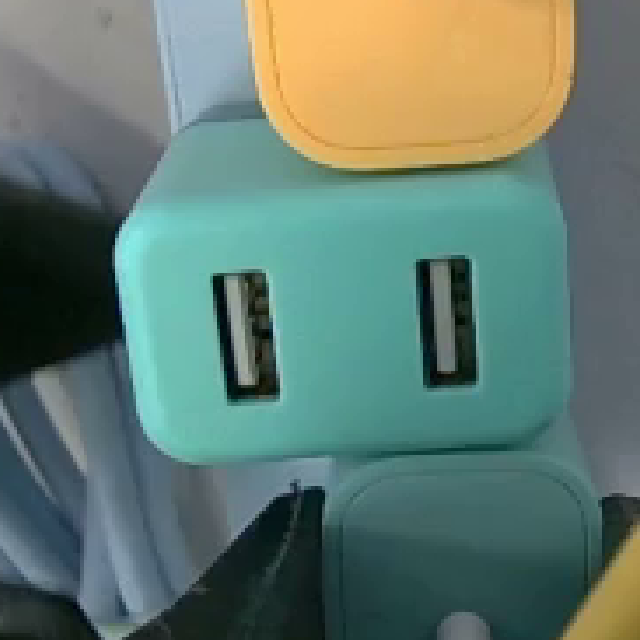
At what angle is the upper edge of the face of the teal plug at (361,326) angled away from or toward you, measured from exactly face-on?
18 deg toward
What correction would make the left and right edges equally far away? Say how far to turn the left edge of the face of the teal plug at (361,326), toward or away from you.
Turn it 5 deg toward me
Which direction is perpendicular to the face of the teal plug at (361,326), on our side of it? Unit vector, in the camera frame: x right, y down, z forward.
x=-0.10, y=0.30, z=-0.95
